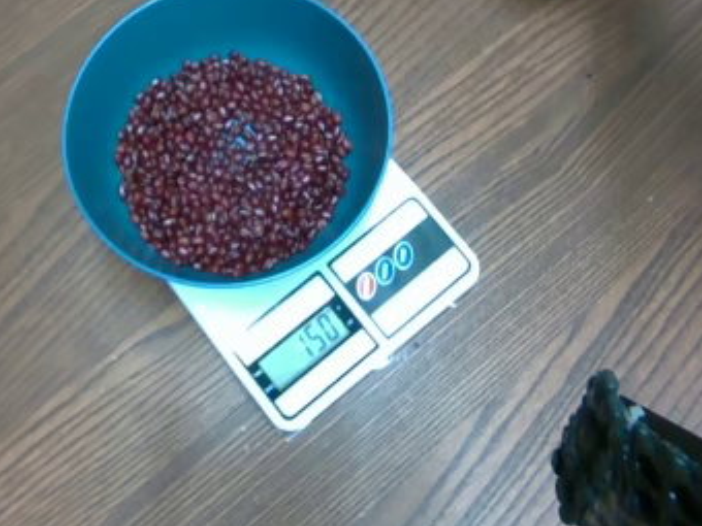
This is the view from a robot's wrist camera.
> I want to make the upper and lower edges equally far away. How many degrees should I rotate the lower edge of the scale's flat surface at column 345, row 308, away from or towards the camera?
turn it 3° away from the camera
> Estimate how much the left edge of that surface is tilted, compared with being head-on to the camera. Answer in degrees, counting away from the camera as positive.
-6
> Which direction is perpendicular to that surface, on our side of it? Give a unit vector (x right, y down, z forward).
x=0.11, y=-0.12, z=-0.99
